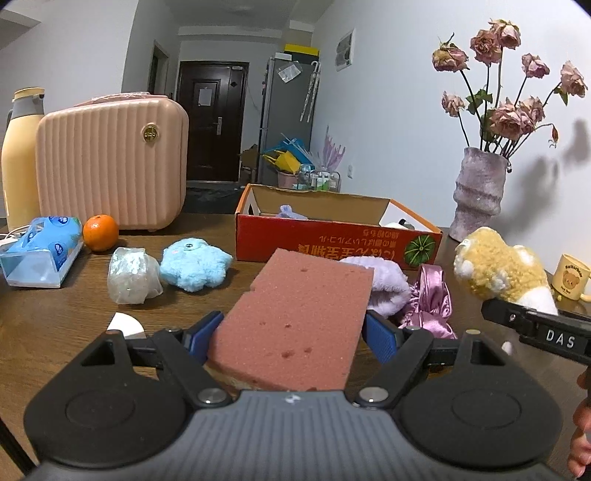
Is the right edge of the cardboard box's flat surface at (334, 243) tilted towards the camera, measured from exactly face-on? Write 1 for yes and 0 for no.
0
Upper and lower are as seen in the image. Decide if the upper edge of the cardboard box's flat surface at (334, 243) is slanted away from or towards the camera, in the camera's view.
Towards
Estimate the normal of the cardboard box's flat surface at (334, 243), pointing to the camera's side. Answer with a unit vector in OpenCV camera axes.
[0.09, 0.42, -0.90]
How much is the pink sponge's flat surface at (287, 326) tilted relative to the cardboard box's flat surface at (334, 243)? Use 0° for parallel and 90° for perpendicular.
83 degrees
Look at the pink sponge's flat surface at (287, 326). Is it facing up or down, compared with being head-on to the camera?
Up
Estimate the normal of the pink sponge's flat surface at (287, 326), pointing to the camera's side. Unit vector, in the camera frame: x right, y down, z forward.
[0.00, -0.84, -0.54]
